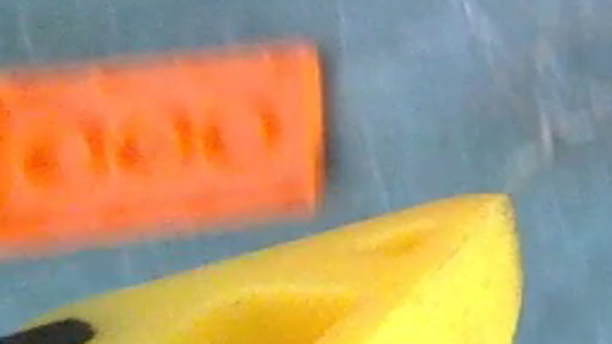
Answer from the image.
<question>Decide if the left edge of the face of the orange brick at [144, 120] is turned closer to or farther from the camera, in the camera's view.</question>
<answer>farther</answer>
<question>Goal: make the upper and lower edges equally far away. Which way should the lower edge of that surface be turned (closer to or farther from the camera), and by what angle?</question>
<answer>turn it closer to the camera by 2 deg</answer>
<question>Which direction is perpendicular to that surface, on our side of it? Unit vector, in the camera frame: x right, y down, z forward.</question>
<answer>x=-0.29, y=0.10, z=-0.95</answer>
